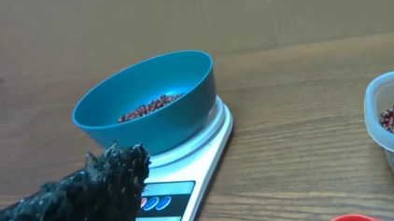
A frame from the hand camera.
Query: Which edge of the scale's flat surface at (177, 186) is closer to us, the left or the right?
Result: The right edge
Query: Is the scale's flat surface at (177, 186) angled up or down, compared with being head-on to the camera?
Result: Up
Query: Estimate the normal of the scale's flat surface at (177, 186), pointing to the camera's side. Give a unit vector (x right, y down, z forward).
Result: (-0.37, -0.73, -0.58)
